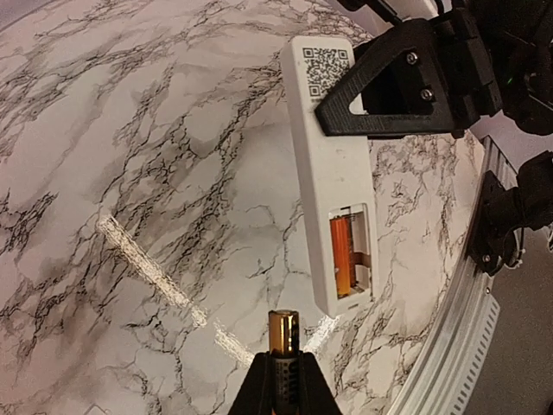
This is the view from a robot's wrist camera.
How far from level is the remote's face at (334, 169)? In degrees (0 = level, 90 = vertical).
28 degrees.

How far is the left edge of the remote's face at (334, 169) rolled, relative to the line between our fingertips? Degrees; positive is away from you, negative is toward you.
-19

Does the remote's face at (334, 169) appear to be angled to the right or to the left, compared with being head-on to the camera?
To the right.

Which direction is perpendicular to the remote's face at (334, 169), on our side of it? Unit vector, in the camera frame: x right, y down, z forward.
[0.30, 0.13, -0.94]

